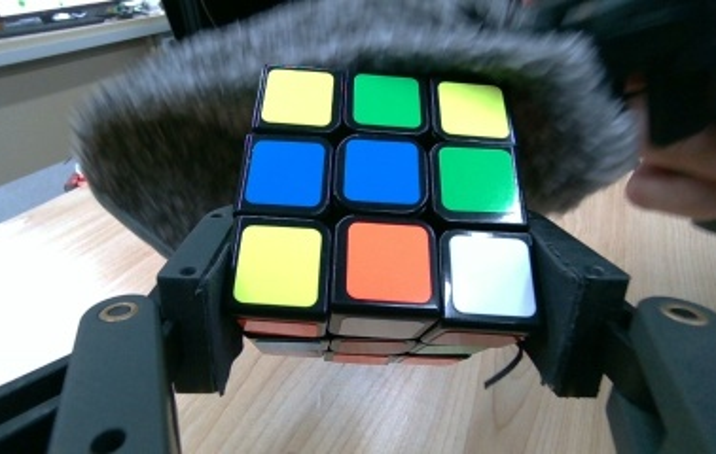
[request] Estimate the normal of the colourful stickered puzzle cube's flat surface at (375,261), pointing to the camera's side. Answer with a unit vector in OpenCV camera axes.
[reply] (0.07, -0.37, -0.93)
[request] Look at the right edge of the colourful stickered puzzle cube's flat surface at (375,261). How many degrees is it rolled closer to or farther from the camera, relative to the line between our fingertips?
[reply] 0 deg.
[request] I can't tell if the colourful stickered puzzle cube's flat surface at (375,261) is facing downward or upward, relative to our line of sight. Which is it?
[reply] Up.
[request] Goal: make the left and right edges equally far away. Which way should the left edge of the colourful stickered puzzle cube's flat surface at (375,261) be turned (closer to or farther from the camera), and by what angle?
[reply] Turn it 6 deg farther from the camera.
